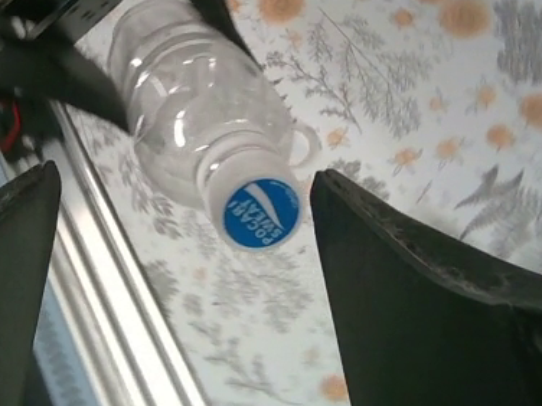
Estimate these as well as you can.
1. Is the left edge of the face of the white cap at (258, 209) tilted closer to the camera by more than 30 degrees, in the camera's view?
nope
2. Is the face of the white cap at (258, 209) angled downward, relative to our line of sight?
yep
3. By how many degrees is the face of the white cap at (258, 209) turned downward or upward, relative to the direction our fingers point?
30 degrees up
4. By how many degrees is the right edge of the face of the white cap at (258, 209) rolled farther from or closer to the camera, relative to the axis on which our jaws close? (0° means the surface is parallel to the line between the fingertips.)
8 degrees farther
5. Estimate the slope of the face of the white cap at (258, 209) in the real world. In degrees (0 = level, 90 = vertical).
47 degrees
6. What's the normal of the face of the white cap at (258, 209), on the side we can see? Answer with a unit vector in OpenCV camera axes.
(0.27, 0.49, -0.83)
